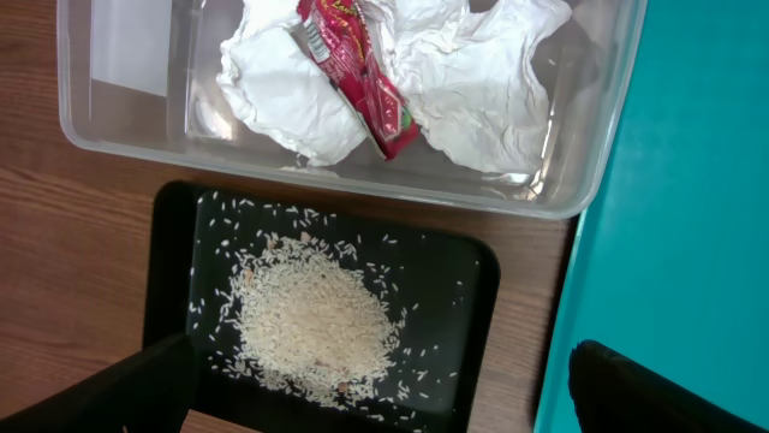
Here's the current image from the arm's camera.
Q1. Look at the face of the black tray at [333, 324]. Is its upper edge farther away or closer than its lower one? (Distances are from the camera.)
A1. Closer

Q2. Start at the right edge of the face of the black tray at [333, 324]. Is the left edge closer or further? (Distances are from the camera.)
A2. Further

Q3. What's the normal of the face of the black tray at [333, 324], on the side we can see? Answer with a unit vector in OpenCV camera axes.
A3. (-0.21, 0.10, -0.97)

